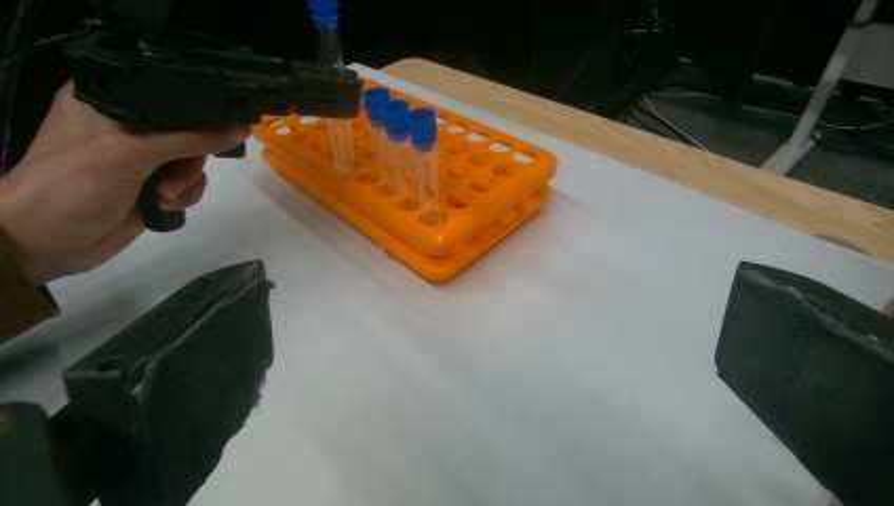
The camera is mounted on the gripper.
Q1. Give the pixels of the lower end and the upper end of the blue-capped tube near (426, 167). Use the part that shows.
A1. (431, 224) and (420, 108)

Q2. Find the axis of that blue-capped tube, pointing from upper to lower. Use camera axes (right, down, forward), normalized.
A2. x=0.04, y=0.69, z=0.72

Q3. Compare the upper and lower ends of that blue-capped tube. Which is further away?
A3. Lower.

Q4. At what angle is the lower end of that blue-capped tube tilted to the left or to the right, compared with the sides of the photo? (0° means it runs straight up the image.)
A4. Right by 5°.

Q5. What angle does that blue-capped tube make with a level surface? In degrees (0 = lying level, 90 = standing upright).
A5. 87°.

